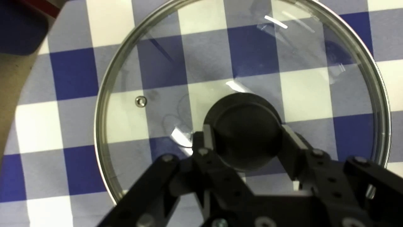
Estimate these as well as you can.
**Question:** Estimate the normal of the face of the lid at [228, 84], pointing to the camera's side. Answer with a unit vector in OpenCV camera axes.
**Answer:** (-0.05, 0.04, -1.00)

